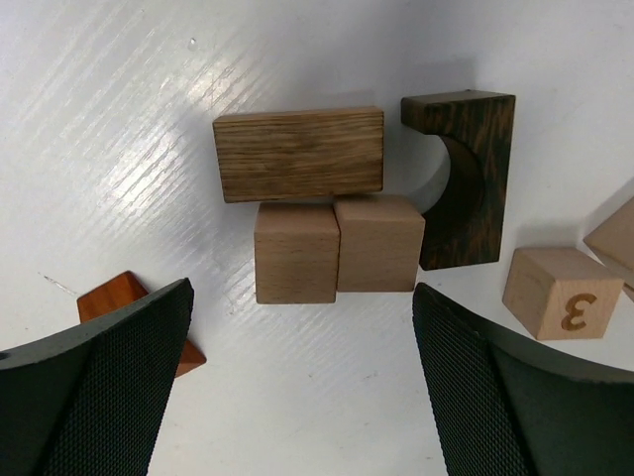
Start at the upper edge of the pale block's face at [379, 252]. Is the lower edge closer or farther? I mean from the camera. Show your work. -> Normal (right, down, forward): (0.04, 0.33, -0.94)
Result: farther
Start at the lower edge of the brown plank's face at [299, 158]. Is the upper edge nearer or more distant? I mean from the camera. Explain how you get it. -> Normal (right, down, forward): (0.09, 0.39, -0.92)
Result: nearer
